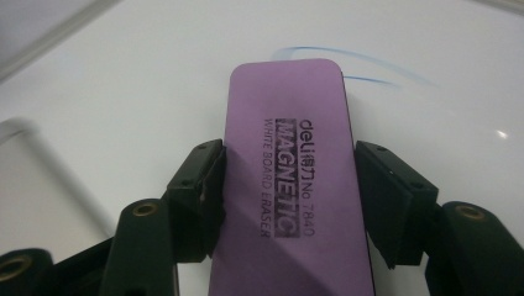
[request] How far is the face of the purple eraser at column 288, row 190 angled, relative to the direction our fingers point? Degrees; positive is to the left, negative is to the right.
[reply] 7
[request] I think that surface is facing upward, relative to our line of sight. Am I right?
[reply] Yes
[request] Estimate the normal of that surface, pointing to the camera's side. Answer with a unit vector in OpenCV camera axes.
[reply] [-0.08, -0.41, -0.91]
